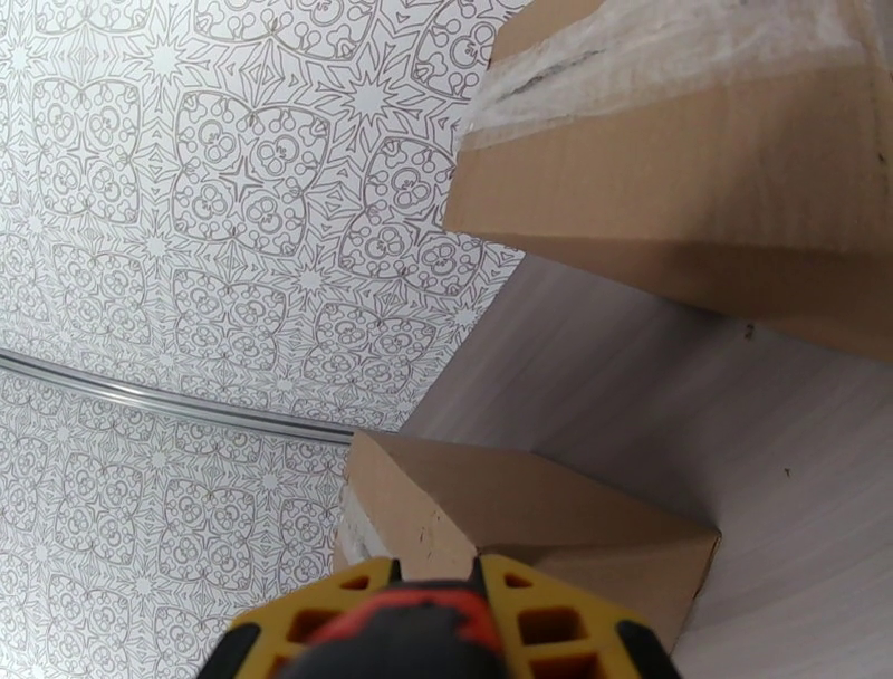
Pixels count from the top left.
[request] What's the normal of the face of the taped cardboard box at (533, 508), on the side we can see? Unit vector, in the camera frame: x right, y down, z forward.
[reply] (0.22, -0.97, 0.04)
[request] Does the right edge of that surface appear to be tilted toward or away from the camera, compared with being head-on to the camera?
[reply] Away from the camera
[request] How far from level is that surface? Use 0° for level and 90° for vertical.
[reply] 88 degrees
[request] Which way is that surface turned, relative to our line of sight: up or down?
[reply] Up
